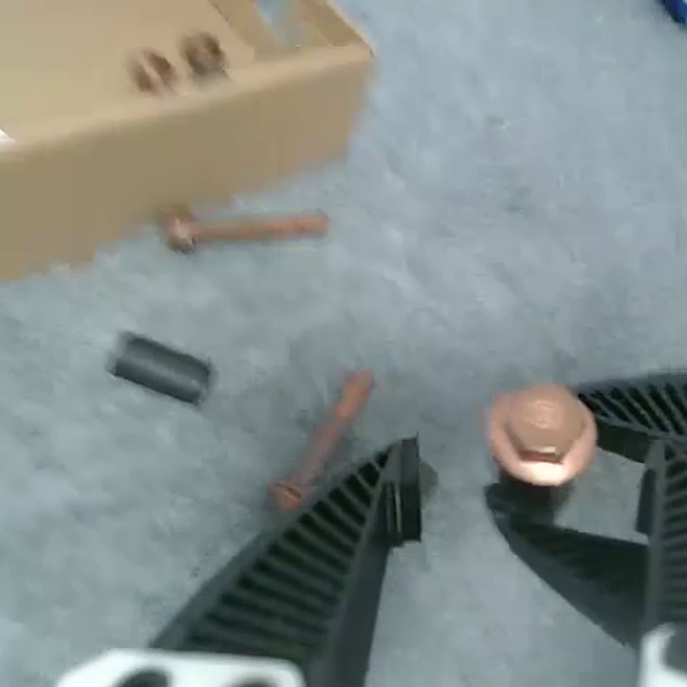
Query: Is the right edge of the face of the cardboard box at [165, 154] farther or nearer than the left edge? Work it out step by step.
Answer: Normal (right, down, forward): x=0.58, y=0.75, z=-0.32
Result: farther
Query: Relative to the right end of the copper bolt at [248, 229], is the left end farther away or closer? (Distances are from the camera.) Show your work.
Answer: Ends: left [163, 233]; right [328, 226]
Axis, right to left (right, down, forward): x=-0.90, y=0.15, z=-0.41
Result: closer
